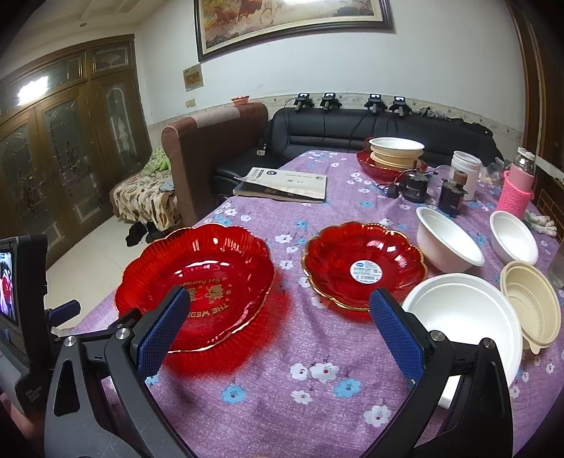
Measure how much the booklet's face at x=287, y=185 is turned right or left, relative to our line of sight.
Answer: 4° right
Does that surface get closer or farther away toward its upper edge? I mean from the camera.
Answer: farther away
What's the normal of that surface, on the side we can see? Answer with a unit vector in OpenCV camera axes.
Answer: [0.01, -0.81, -0.58]
